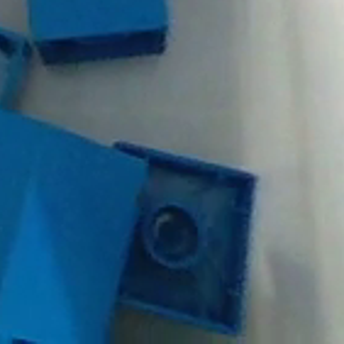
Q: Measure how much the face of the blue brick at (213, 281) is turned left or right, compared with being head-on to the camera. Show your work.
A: Normal (right, down, forward): [0.07, -0.09, -0.99]
Result: right by 6°
